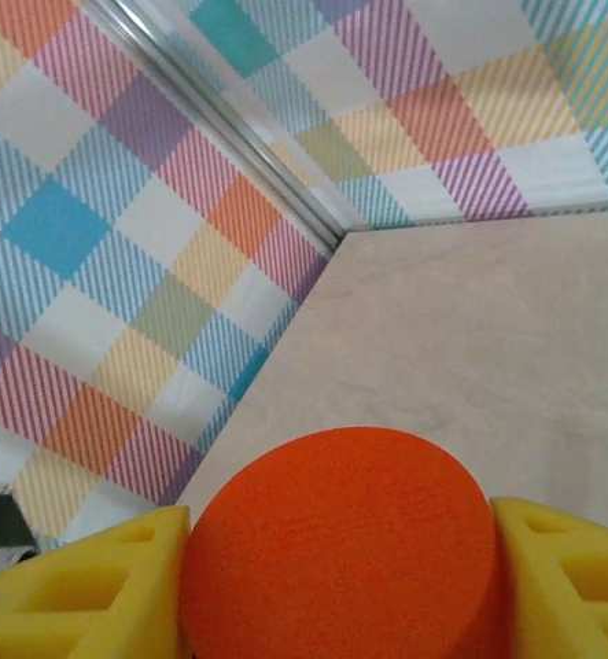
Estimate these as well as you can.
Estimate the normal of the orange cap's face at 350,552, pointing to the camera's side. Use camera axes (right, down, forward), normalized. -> (-0.17, -0.81, -0.56)
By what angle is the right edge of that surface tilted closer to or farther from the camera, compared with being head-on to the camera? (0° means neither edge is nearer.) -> 8° closer.
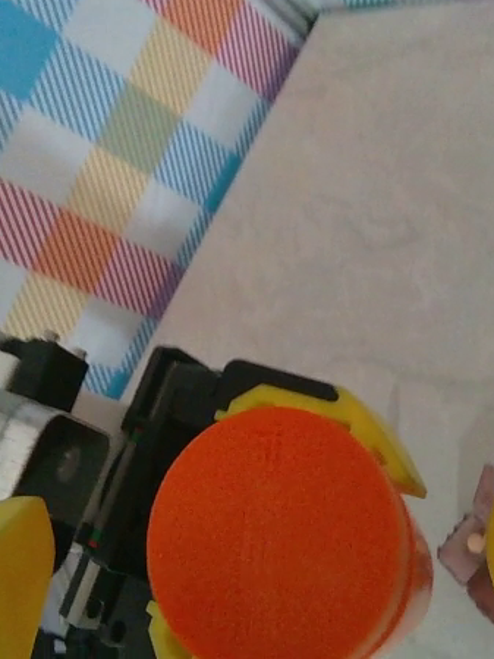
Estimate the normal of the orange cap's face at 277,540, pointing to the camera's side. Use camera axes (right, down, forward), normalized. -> (-0.23, -0.42, -0.88)
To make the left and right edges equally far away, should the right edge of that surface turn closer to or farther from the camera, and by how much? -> Turn it 10° farther from the camera.
